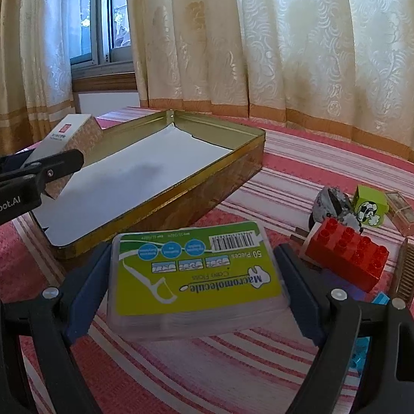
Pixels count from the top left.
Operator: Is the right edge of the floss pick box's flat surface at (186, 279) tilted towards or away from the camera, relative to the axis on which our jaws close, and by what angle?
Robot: towards by 1°
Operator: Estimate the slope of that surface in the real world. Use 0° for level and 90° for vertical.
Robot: 9°
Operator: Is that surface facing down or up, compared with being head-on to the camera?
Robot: up
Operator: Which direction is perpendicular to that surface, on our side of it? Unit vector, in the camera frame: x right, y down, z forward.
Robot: x=0.03, y=-0.69, z=-0.72
